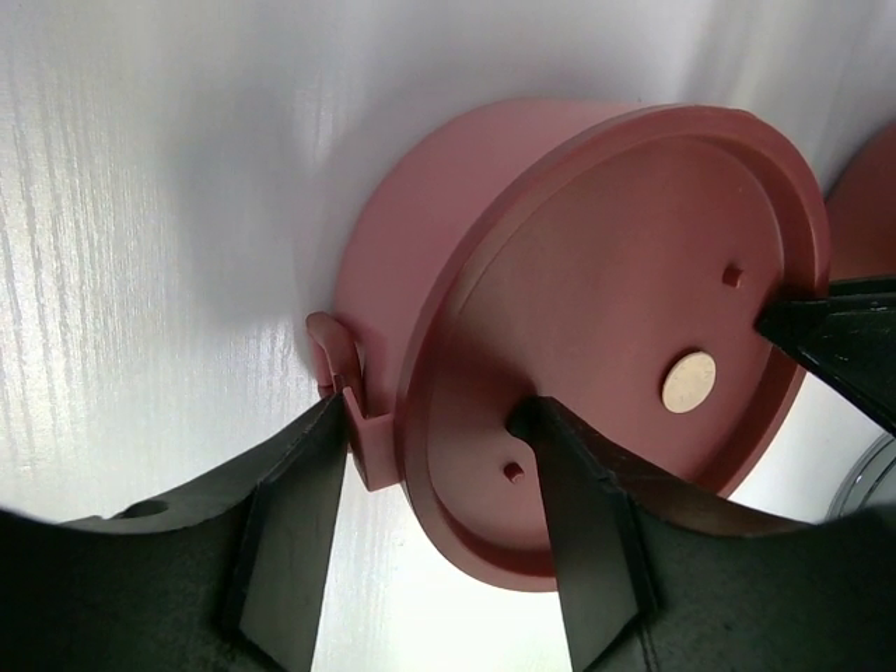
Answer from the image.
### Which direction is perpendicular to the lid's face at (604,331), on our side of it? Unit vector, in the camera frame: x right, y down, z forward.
x=0.44, y=0.38, z=-0.81

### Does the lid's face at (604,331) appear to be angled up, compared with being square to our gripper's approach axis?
yes

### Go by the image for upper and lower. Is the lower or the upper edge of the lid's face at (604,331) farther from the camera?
lower

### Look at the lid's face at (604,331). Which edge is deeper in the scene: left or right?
right

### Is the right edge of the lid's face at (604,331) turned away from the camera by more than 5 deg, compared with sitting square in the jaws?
yes

